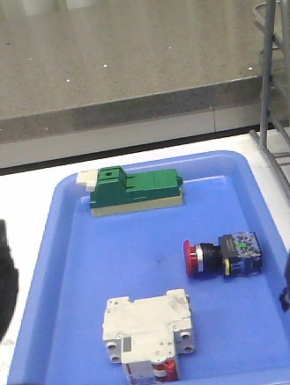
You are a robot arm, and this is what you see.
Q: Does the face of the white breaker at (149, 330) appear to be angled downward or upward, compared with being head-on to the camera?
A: Upward.
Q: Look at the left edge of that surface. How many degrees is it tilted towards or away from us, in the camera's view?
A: Away from us by 11°.
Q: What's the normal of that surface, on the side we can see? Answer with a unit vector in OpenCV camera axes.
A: [-0.16, -0.78, -0.61]
